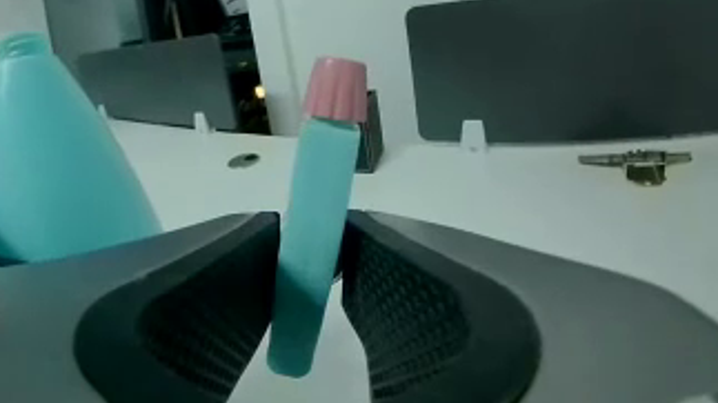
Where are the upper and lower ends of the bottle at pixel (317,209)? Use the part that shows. (343,59) and (283,375)
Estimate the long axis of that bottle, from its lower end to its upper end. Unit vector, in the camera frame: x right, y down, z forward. x=0.19, y=-0.91, z=-0.38
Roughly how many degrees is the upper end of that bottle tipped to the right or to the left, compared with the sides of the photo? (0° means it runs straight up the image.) To the right by 11 degrees
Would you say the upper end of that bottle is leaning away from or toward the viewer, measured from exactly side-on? Toward the viewer
